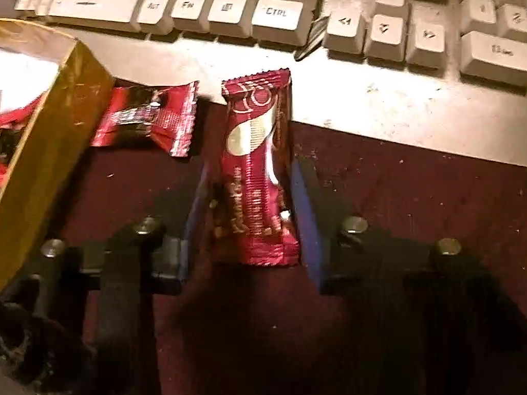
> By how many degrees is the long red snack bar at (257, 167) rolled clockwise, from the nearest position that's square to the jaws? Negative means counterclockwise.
2
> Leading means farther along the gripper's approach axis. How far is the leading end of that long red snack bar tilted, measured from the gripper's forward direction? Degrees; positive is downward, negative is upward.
-51
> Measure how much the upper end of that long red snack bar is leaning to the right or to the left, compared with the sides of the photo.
2 degrees to the right.
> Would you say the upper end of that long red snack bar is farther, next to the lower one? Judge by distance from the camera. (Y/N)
Y
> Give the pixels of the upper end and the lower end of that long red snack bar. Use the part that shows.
(259, 68) and (254, 265)
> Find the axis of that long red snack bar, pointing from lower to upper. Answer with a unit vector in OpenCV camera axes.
(0.02, -1.00, 0.07)
